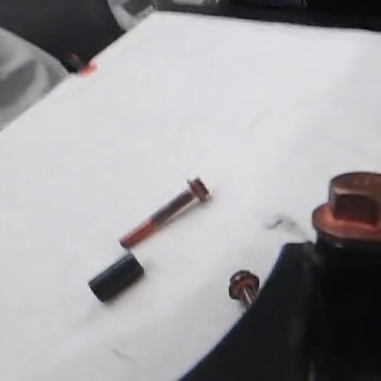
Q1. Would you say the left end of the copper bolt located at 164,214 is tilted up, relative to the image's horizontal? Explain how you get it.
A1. Ends: left 122,247; right 203,184
Result: no

